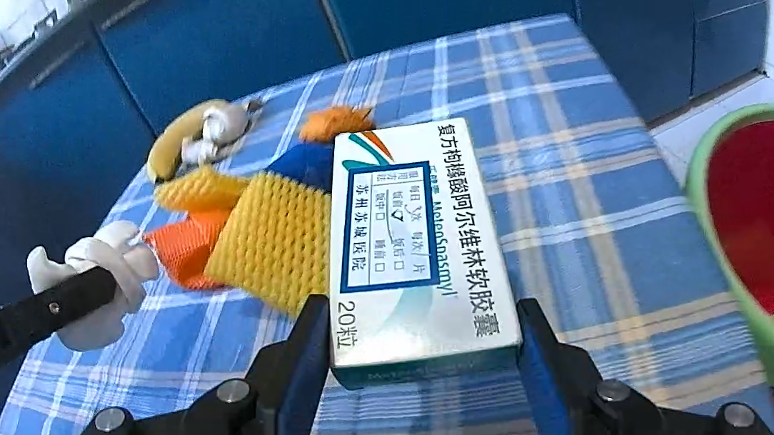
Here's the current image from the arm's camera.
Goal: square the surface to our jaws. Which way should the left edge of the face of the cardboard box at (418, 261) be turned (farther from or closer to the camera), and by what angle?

Turn it 5° closer to the camera

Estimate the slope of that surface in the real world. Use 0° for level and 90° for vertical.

15°

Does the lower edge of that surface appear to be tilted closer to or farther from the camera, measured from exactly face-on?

Closer

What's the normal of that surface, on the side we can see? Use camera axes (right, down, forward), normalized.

[-0.16, -0.59, -0.79]

